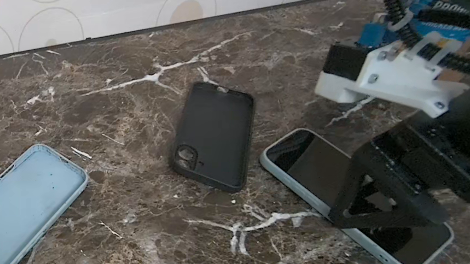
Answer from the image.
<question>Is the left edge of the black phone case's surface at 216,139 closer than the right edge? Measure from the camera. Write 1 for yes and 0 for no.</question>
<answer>1</answer>
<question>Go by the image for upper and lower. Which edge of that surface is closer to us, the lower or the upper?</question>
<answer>The lower edge</answer>
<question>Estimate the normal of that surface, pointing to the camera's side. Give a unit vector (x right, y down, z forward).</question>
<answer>[0.34, -0.70, -0.63]</answer>
